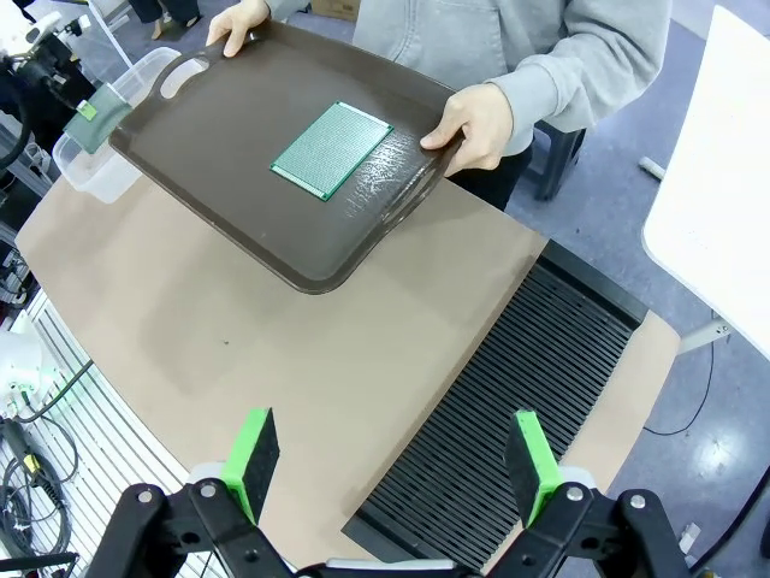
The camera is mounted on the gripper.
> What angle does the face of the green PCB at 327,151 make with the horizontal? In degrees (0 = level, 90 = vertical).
2 degrees
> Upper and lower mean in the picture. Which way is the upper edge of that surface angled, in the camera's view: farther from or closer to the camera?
farther
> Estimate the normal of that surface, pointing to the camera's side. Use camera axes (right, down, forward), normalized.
(-0.03, -0.35, -0.94)
